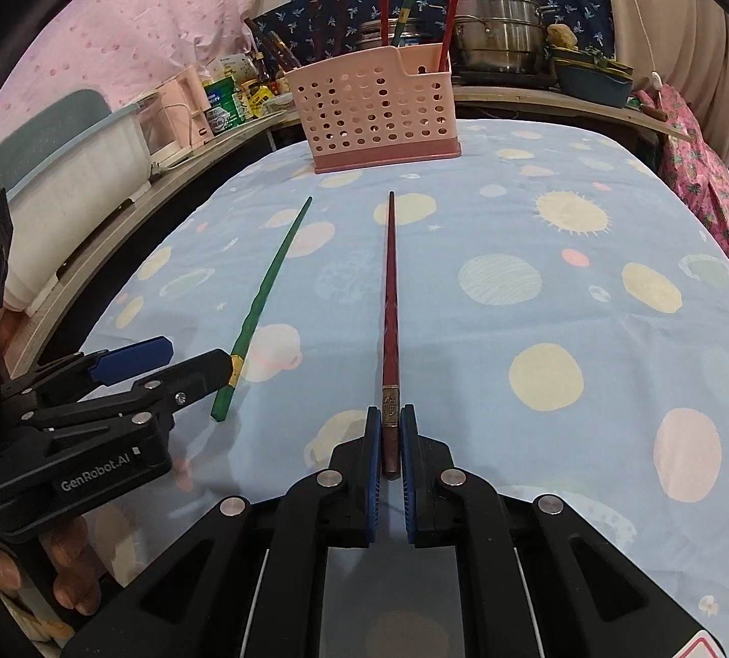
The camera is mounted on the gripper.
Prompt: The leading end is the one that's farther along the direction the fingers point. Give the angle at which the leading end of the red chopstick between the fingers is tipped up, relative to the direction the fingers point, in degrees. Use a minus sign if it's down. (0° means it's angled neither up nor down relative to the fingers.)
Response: 35

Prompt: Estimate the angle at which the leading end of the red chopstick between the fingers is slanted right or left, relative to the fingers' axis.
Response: 0°.

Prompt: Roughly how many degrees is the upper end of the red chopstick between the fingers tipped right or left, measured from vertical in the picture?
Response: 0°.

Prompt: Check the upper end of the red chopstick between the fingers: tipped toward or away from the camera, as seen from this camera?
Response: Away from the camera.

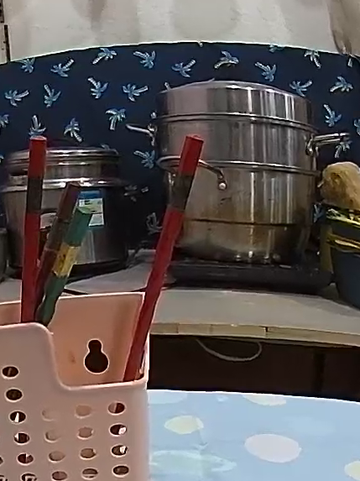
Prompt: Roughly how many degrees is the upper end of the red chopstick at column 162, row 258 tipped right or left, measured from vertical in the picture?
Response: 16° right.

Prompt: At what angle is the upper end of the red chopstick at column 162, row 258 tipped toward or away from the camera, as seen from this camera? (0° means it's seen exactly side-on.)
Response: 19° toward the camera.

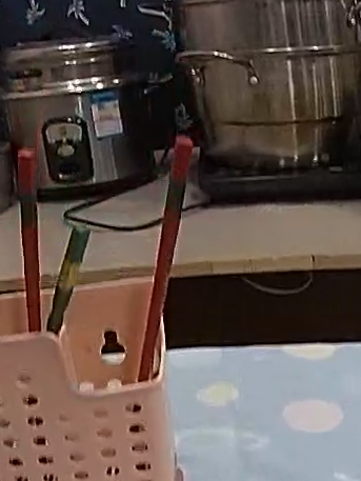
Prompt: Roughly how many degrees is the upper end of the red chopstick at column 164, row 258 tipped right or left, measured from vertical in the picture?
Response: 10° right.

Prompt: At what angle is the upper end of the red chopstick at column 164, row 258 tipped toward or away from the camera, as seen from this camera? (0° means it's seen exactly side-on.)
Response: 33° toward the camera.

